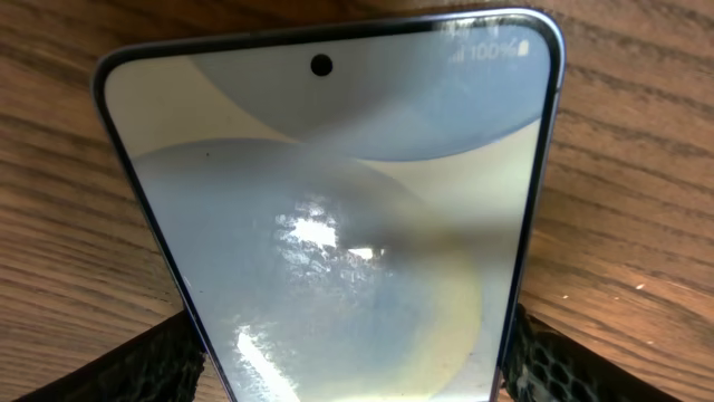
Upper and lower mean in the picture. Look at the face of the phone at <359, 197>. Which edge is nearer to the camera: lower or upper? Upper
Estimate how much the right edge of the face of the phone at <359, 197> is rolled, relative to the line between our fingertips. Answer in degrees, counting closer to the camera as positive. -1
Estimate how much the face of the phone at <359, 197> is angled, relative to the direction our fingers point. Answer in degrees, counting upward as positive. -2
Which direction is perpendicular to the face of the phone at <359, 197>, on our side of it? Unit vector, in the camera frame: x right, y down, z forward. [0.01, 0.47, -0.88]
